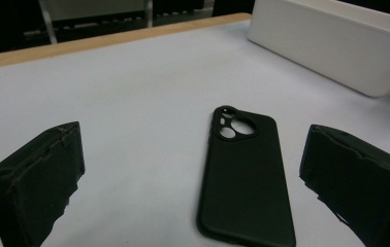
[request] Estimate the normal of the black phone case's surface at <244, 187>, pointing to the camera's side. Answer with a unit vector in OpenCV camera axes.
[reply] x=0.15, y=-0.74, z=-0.66
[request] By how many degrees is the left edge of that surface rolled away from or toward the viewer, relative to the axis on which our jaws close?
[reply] toward by 4 degrees
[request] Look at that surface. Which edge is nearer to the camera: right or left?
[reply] left
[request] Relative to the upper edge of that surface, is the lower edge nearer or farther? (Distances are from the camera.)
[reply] nearer
